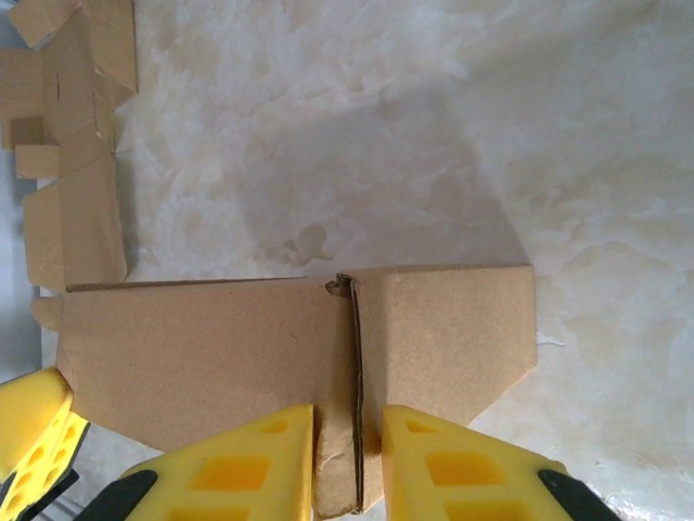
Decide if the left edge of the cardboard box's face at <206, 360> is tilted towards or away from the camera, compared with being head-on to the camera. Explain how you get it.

Normal (right, down, forward): (-0.60, -0.02, -0.80)
Result: Away from the camera.

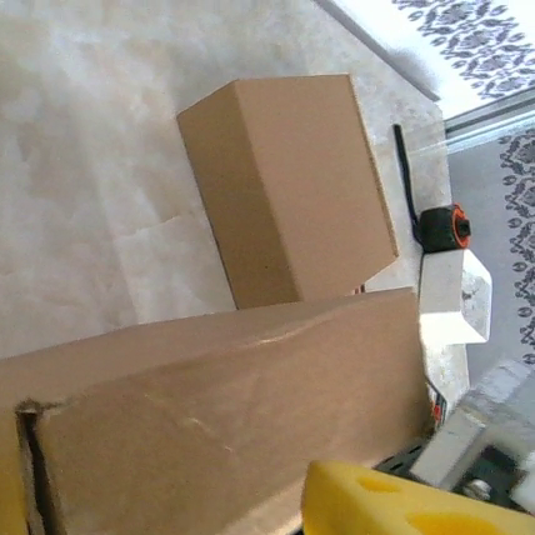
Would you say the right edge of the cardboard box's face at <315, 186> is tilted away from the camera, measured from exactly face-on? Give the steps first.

Normal (right, down, forward): (0.80, -0.16, -0.58)
Result: Yes.

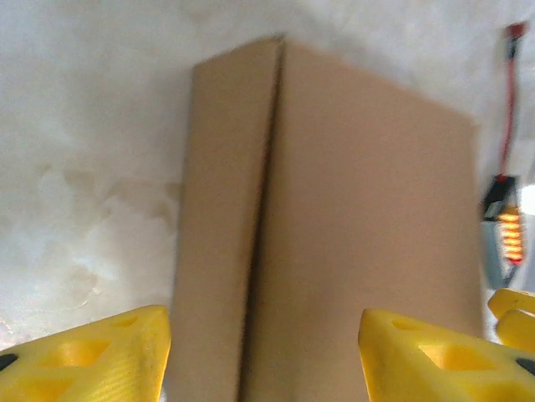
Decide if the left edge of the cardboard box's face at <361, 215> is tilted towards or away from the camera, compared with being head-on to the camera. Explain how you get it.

Normal (right, down, forward): (0.60, 0.01, -0.80)
Result: Towards the camera.

